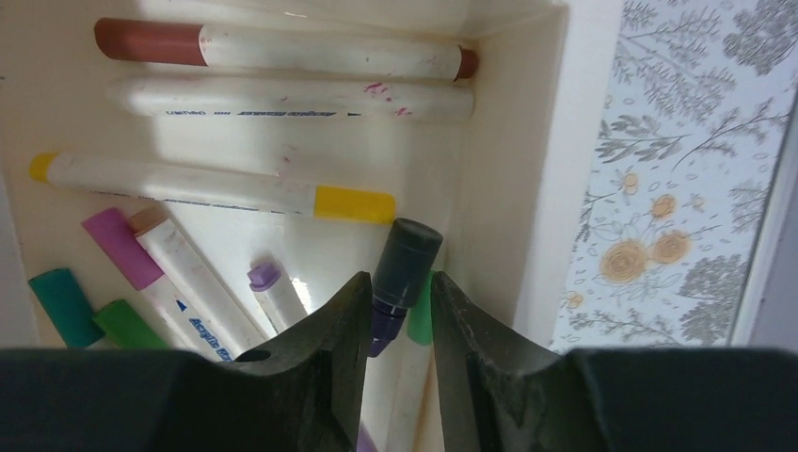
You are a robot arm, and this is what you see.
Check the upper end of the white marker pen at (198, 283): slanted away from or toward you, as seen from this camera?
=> Toward
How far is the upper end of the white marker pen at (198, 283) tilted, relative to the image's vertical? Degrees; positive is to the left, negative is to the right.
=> 39
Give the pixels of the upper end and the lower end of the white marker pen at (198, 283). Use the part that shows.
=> (139, 211) and (253, 350)
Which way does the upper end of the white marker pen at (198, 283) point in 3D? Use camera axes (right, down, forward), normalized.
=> x=-0.46, y=-0.82, z=-0.34
